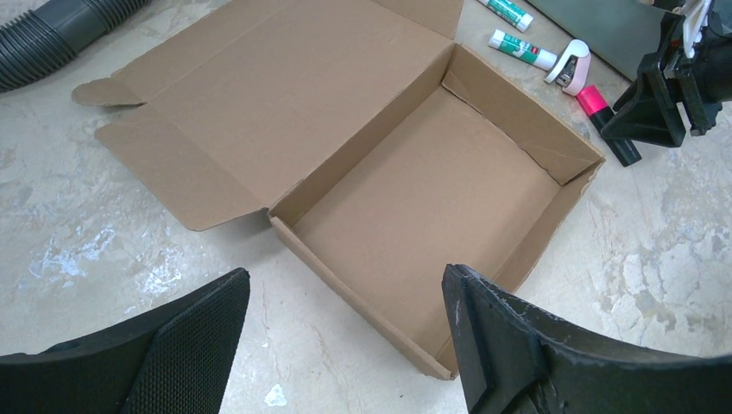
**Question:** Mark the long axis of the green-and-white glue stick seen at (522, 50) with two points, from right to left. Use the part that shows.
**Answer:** (554, 64) and (491, 36)

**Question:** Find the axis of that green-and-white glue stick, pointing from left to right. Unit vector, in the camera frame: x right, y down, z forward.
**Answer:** (0.92, 0.40, -0.01)

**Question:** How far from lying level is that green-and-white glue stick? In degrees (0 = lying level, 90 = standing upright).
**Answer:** 0°

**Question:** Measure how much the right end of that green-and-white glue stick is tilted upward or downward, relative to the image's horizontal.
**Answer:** 24° down

